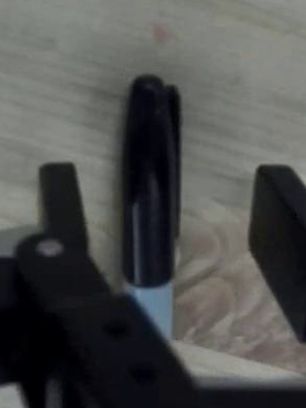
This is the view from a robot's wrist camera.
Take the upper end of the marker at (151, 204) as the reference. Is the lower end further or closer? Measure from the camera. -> Further
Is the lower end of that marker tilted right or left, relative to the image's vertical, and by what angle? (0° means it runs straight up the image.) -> 0 degrees
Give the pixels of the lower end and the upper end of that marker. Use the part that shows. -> (151, 336) and (151, 75)
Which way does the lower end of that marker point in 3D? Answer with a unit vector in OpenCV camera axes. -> [-0.01, 0.90, 0.44]
